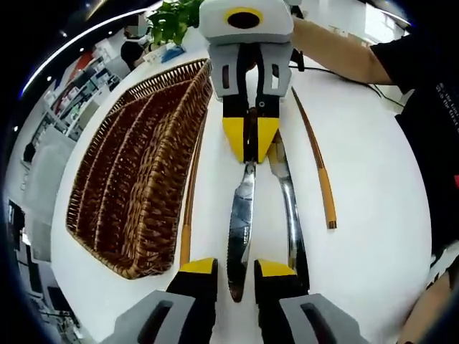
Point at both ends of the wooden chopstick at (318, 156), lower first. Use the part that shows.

(331, 229) and (291, 87)

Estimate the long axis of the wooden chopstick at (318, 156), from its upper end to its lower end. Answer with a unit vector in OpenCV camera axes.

(-0.05, 0.87, -0.49)

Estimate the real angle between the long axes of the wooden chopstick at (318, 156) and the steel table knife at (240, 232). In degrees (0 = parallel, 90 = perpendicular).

5 degrees.

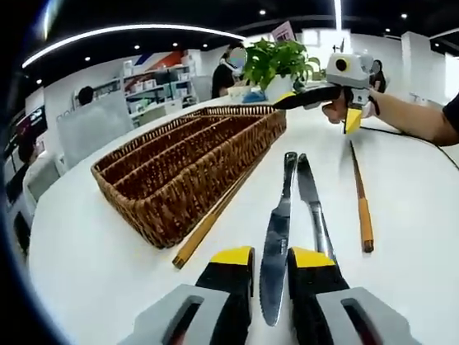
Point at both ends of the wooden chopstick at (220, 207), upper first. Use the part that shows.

(267, 148) and (175, 266)

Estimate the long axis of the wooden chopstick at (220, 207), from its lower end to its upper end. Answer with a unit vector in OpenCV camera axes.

(0.49, -0.51, 0.70)

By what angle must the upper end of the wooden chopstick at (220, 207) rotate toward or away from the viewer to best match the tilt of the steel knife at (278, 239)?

Turn it away from the viewer by 6 degrees.

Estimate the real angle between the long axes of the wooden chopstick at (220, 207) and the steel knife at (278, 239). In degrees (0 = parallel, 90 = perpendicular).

9 degrees.

